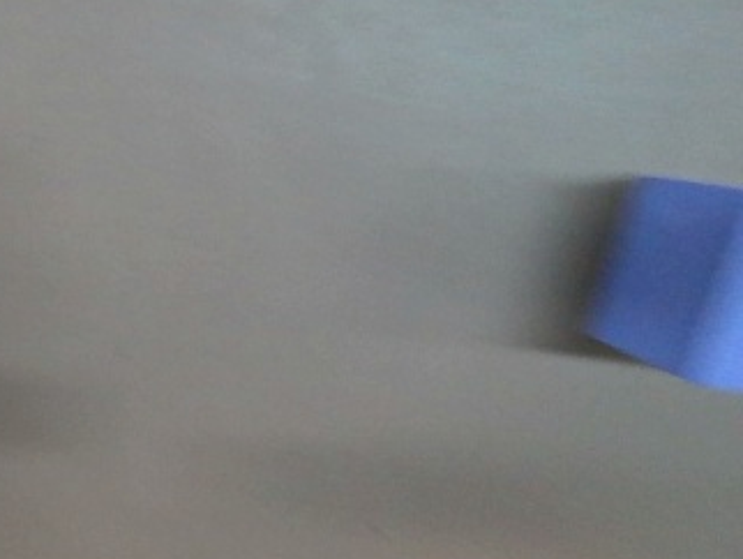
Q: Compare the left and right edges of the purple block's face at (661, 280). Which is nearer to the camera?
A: the right edge
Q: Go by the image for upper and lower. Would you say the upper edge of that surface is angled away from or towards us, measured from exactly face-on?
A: away from us
